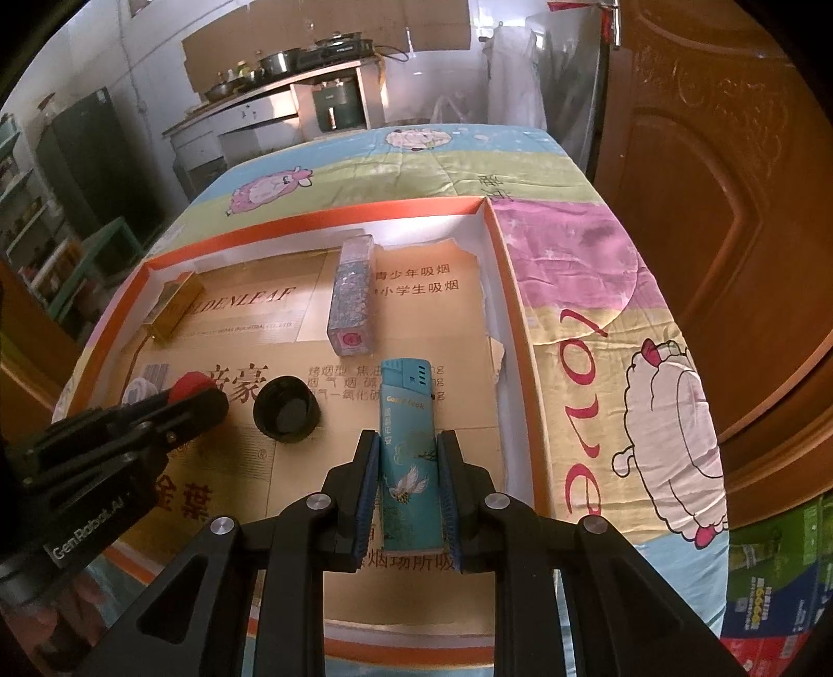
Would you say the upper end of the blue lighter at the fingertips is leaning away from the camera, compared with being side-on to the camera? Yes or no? yes
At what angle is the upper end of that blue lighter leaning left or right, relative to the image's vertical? 3° left
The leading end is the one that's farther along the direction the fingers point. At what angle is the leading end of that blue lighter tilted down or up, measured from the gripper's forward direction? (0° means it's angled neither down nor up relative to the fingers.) 39° up
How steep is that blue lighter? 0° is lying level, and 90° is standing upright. 1°
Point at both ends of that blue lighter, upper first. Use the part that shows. 404,358 and 414,551
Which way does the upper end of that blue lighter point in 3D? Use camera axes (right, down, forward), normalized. x=-0.06, y=-0.78, z=0.63
